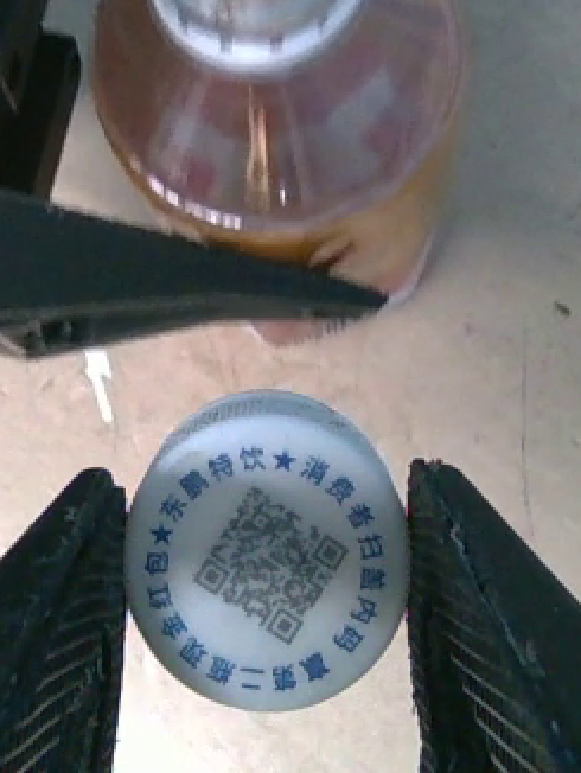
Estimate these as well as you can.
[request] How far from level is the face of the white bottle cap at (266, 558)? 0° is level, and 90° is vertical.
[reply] 15°.
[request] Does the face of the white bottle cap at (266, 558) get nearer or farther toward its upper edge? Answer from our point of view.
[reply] Nearer.
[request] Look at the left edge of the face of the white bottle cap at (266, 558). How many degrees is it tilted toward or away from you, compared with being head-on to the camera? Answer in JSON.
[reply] {"direction": "toward", "degrees": 2}
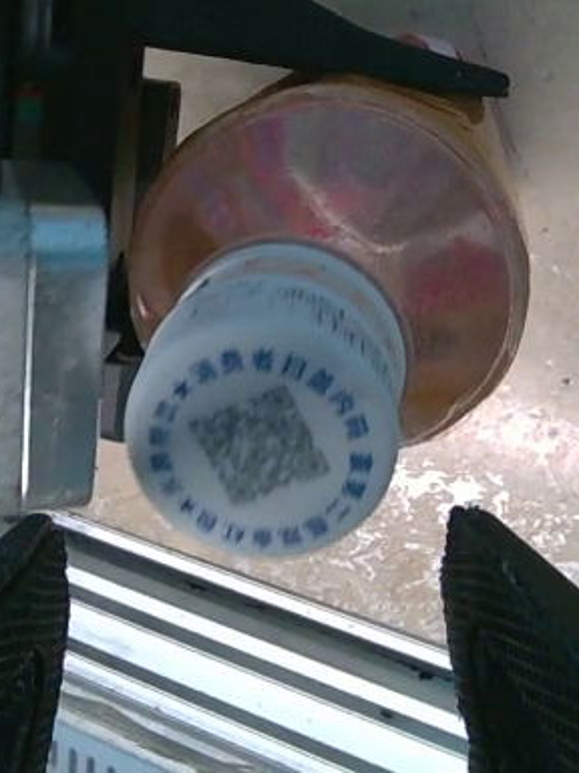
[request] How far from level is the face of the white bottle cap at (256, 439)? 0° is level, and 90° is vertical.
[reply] 17°.
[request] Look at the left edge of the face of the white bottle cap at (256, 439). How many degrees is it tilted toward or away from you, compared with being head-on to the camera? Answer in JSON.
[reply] {"direction": "away", "degrees": 4}
